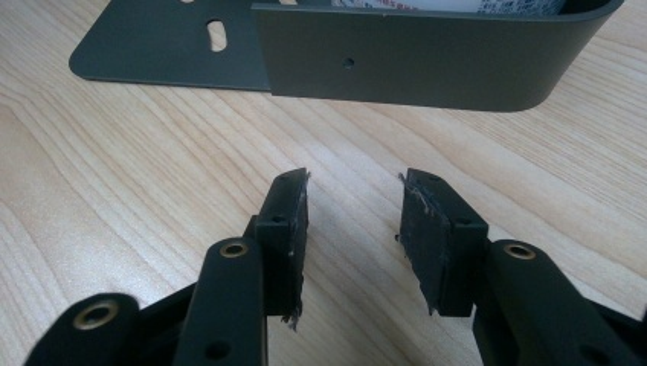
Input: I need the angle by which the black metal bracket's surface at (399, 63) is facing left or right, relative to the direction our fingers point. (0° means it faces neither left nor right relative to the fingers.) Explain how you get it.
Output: Normal (right, down, forward): (-0.12, 0.87, -0.48)
Fingers: (-0.01, -0.31, 0.95)
Result: Left by 9 deg
